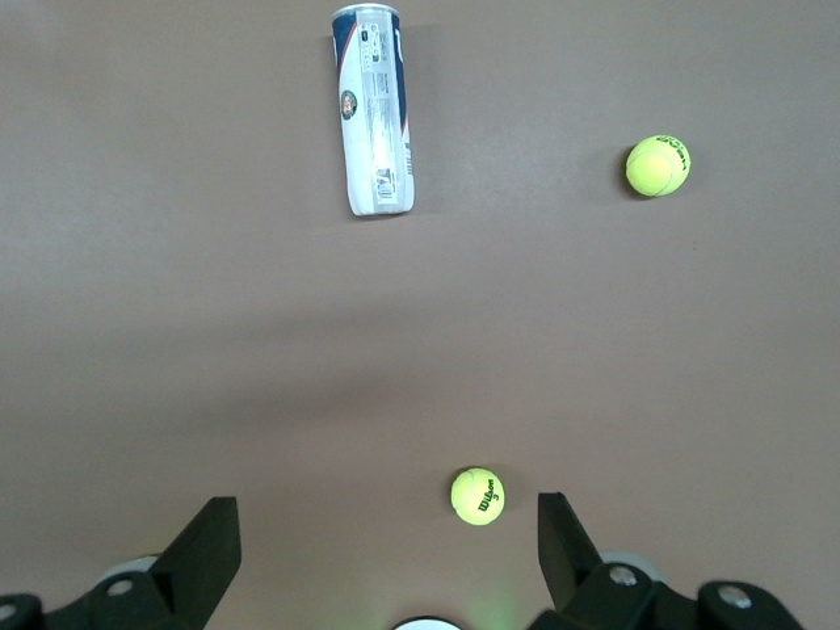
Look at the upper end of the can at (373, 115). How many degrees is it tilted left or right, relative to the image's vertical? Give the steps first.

Ends: upper (362, 3); lower (383, 214)
Result: 5° left.

